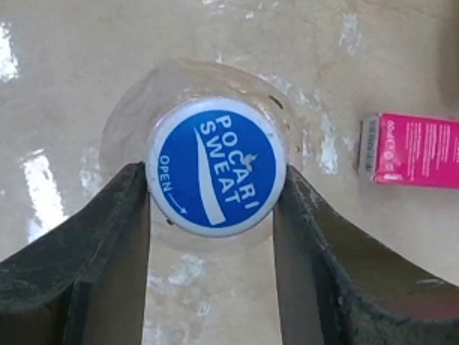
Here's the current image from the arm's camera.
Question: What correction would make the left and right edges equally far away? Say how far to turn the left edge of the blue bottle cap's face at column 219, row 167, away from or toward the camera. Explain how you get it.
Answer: Normal (right, down, forward): (0.09, 0.06, -0.99)
Result: Turn it 4° away from the camera

